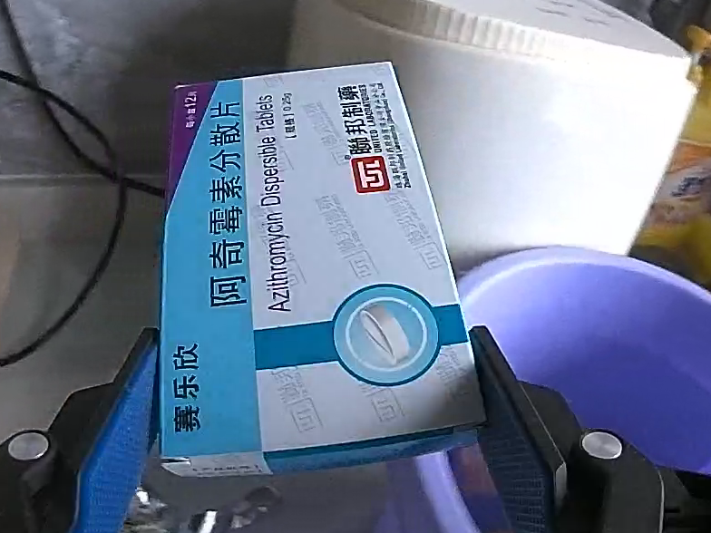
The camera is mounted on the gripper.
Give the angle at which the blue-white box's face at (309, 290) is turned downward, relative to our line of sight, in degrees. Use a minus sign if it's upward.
-27
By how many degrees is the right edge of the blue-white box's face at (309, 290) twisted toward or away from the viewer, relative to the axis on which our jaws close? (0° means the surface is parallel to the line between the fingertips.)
4° toward
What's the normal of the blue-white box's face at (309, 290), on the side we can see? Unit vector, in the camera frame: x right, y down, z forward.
[0.01, -0.49, -0.87]
